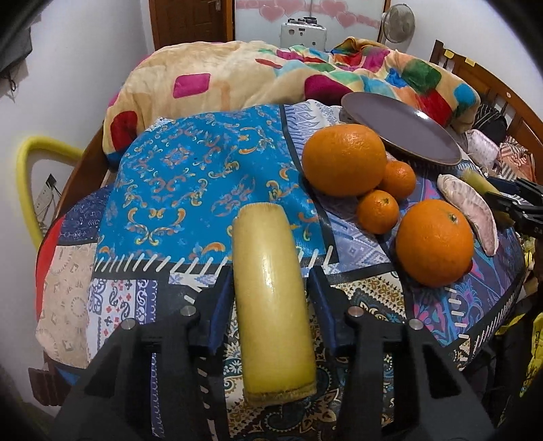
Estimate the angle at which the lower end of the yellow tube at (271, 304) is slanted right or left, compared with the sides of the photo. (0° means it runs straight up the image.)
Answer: 6 degrees right.
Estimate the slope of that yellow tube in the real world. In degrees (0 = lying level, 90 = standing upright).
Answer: 1 degree.
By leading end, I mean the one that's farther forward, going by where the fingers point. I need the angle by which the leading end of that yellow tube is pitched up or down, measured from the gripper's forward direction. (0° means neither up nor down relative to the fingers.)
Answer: 39 degrees up.
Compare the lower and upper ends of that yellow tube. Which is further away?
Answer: Upper.
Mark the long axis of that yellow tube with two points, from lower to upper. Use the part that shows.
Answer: (282, 404) and (262, 202)
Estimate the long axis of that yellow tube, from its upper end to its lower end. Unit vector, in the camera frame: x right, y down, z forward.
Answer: x=0.09, y=0.82, z=-0.57
